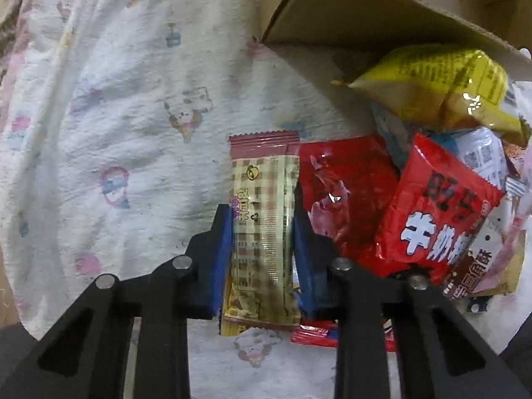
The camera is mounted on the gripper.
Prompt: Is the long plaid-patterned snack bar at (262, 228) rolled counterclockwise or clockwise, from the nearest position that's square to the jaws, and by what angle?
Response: Clockwise by 3 deg.

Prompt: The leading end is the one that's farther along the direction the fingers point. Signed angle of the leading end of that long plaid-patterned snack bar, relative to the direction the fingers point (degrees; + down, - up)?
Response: -56

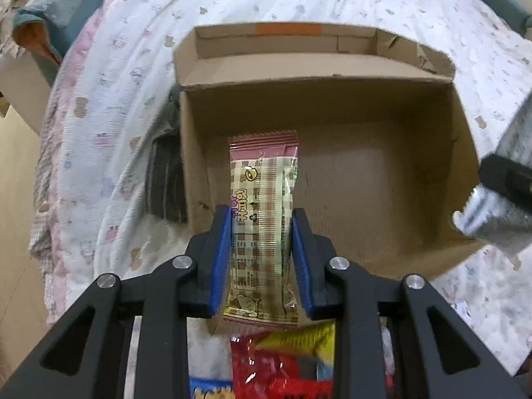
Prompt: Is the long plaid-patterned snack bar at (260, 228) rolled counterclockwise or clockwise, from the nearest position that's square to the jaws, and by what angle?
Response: Clockwise by 1 deg.

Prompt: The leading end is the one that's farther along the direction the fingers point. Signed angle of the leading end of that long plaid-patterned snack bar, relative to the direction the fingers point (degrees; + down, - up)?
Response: -50

